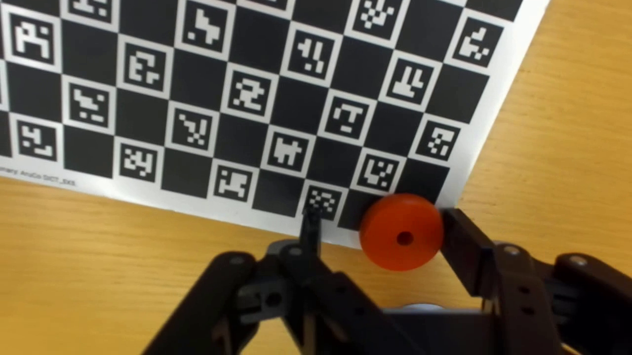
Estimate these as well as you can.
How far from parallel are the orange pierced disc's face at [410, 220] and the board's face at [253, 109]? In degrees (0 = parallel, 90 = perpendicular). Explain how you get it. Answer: Normal (right, down, forward): x=0.04, y=0.36, z=-0.93
Other normal: x=0.02, y=0.40, z=-0.92
Result: 2 degrees
